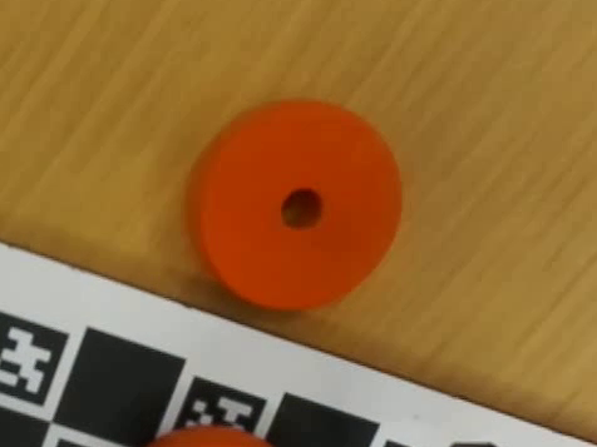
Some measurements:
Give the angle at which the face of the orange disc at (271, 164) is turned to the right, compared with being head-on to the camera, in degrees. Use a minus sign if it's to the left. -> 13
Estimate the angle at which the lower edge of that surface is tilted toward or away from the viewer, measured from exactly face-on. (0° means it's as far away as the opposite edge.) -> 7° away from the viewer
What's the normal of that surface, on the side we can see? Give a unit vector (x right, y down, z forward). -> (0.26, 0.18, -0.95)
